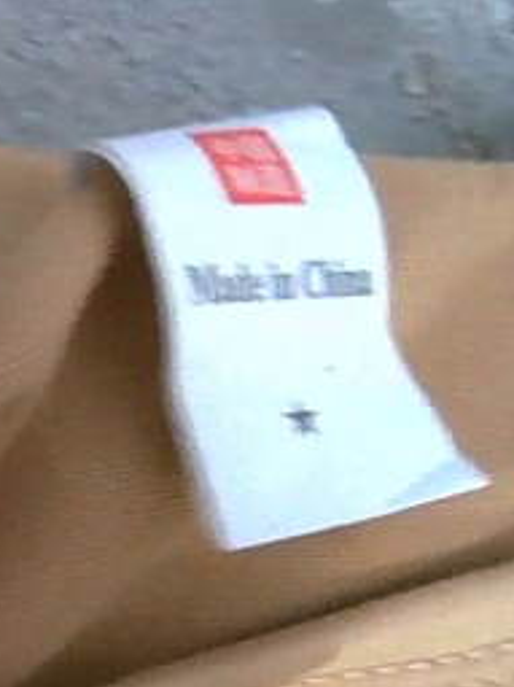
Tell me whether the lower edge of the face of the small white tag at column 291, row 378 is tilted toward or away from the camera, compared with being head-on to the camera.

Toward

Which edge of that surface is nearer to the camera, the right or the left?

Left

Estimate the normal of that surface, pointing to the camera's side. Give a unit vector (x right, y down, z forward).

x=0.61, y=-0.16, z=-0.78

